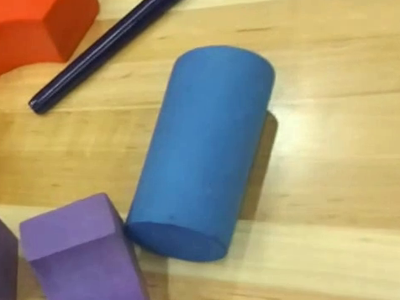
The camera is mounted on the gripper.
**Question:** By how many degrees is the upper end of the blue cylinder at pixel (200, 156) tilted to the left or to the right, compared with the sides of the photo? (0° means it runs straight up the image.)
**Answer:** to the right by 16 degrees

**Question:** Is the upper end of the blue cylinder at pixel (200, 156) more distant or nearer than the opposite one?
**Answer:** more distant

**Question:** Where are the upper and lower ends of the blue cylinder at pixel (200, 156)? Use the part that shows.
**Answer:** (231, 46) and (171, 257)

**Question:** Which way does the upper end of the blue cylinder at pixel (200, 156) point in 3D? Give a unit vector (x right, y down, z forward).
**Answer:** (0.19, -0.87, 0.45)

